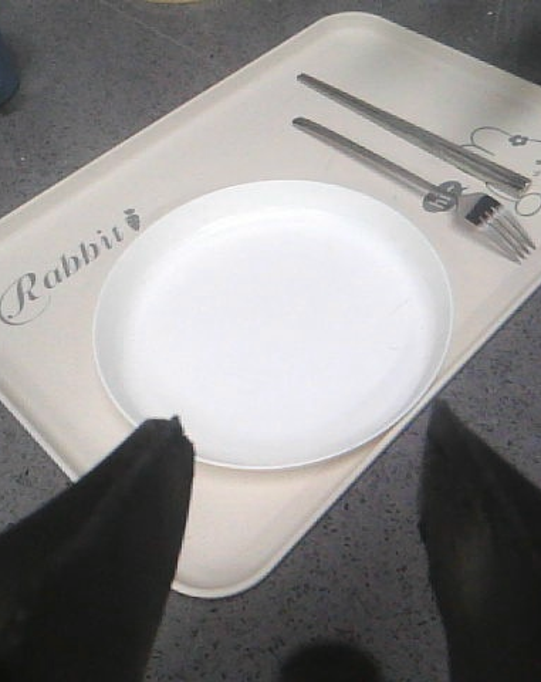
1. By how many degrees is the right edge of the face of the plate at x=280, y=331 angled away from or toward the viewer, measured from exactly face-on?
Toward by 6 deg.
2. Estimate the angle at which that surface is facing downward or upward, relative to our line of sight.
Up by 36 deg.
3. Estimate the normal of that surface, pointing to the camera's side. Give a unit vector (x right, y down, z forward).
[-0.09, -0.57, -0.81]
